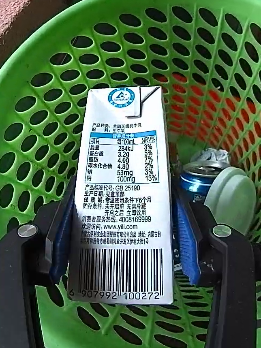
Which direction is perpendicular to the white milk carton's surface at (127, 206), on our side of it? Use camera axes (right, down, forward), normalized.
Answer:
[-0.04, -0.33, -0.94]
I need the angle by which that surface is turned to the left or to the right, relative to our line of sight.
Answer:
Left by 3 degrees.
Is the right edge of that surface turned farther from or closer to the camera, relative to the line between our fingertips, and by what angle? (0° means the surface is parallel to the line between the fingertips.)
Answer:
Closer by 5 degrees.
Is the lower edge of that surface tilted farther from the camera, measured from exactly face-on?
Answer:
No.
